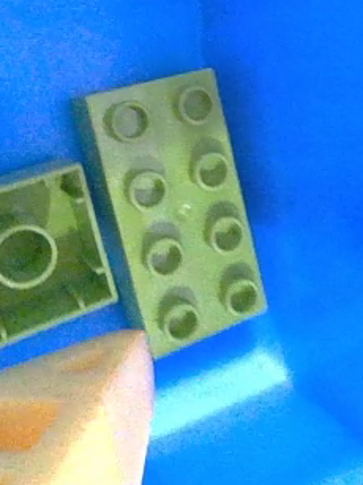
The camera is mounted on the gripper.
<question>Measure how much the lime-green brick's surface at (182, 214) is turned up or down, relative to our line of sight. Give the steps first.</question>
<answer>Normal (right, down, forward): x=0.35, y=0.17, z=-0.92
Result: down by 8°</answer>
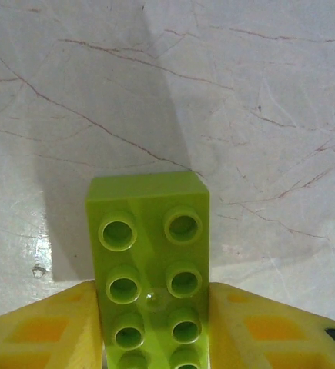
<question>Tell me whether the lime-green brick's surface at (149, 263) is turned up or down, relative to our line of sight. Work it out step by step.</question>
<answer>Normal (right, down, forward): x=0.12, y=0.27, z=-0.95
Result: down</answer>
